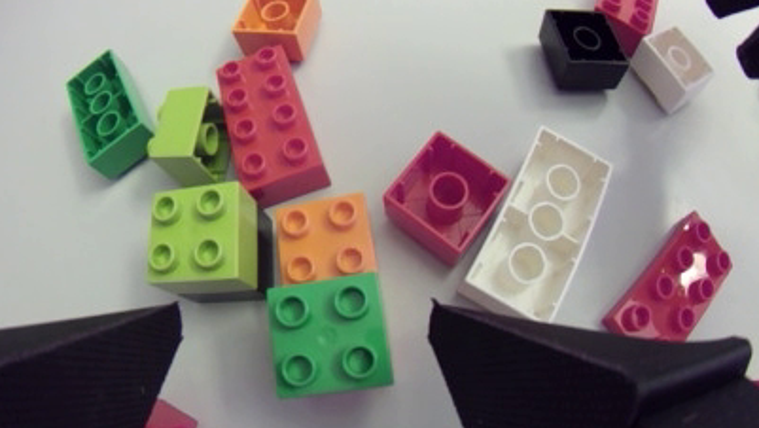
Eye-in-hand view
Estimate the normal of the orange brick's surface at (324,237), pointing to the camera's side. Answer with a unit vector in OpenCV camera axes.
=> x=-0.04, y=-0.27, z=-0.96
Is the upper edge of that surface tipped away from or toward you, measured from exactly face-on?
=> away from me
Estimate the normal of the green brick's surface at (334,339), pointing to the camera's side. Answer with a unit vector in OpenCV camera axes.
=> x=-0.07, y=-0.34, z=-0.94
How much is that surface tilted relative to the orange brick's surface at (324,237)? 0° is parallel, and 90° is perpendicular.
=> 4°
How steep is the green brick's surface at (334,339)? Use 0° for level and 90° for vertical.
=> 1°
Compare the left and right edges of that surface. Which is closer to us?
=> the right edge
